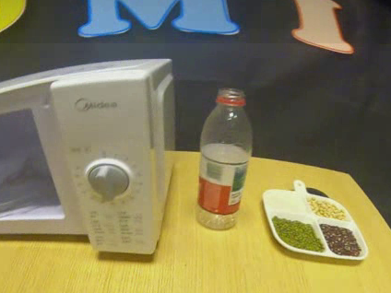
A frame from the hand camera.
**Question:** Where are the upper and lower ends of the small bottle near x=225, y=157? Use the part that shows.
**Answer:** x=231, y=88 and x=215, y=229

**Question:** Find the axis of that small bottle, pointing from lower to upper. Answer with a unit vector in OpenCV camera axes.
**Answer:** x=0.07, y=-0.97, z=-0.23

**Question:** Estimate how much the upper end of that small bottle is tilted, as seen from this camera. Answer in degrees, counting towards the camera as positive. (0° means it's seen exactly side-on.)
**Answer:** 16

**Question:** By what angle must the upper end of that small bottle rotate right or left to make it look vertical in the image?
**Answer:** Turn it 7 deg left

